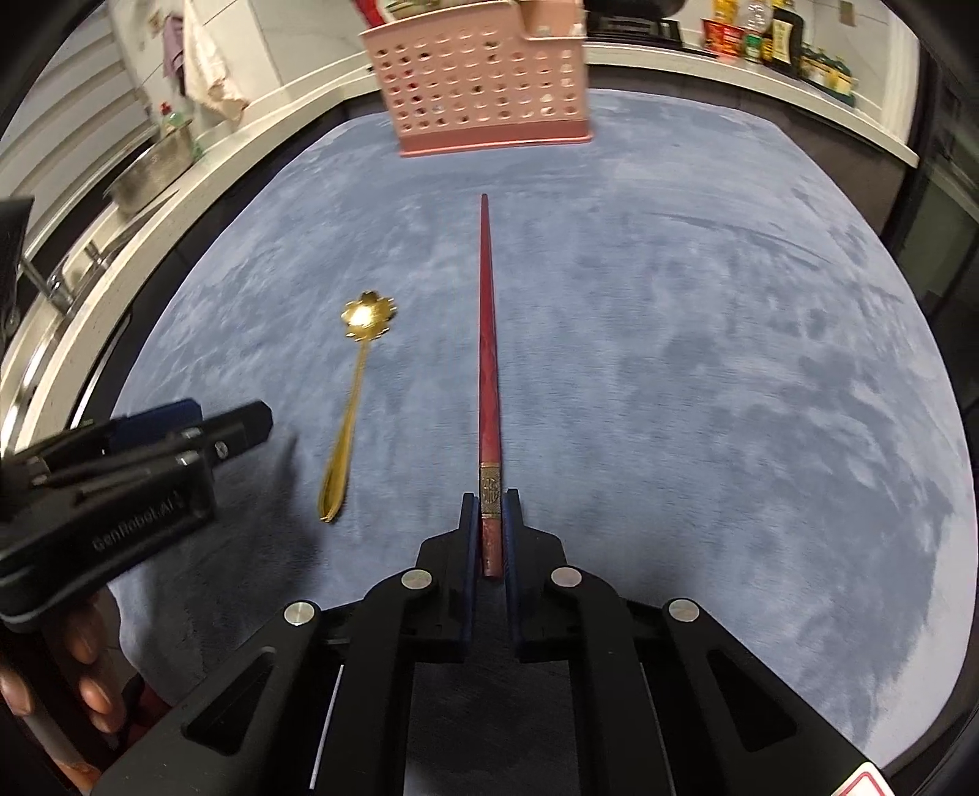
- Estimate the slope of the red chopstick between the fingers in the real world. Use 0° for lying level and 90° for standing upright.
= 2 deg.
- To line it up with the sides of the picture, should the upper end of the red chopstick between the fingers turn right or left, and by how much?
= Turn it right by 1 deg.
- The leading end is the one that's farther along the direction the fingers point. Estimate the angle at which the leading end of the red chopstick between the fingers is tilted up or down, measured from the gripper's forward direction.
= Up by 44 deg.
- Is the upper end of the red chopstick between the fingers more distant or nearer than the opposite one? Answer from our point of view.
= More distant.
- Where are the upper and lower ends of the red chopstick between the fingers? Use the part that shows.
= (484, 194) and (493, 580)
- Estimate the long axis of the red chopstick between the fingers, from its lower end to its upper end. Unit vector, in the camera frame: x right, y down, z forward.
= x=-0.02, y=-0.84, z=0.54
